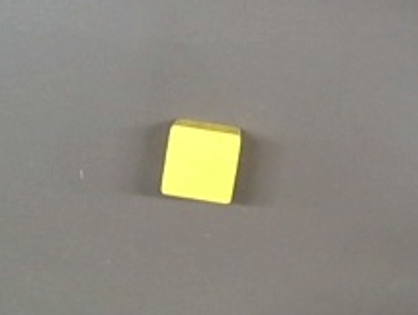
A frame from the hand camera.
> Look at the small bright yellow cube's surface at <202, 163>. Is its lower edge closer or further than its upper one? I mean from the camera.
further
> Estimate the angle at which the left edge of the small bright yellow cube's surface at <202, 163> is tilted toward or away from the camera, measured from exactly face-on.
away by 2°
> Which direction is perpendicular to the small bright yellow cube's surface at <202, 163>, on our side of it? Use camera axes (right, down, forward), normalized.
[-0.02, 0.15, -0.99]
